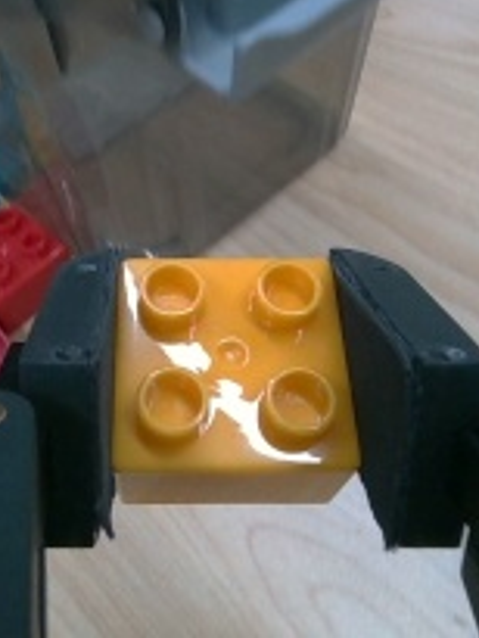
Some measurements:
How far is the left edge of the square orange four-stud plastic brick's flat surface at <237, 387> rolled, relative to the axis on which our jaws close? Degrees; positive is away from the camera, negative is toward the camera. -1
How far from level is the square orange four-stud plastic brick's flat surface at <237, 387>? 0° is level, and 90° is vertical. 10°.
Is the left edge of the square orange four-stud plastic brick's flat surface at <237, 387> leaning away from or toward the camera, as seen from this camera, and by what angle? Toward by 7°.
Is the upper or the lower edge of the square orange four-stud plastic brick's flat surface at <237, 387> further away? Upper.
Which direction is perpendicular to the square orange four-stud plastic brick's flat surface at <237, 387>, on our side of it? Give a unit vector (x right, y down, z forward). (0.12, -0.45, -0.89)
